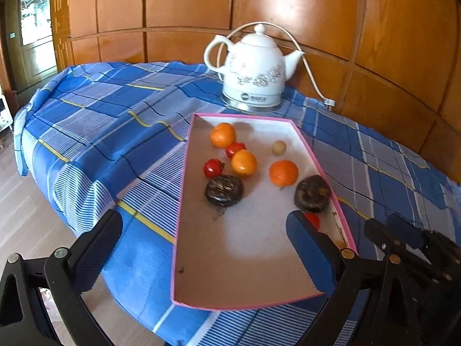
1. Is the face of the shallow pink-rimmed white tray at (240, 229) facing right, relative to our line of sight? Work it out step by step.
Normal (right, down, forward): x=0.13, y=-0.70, z=-0.70
Result: yes
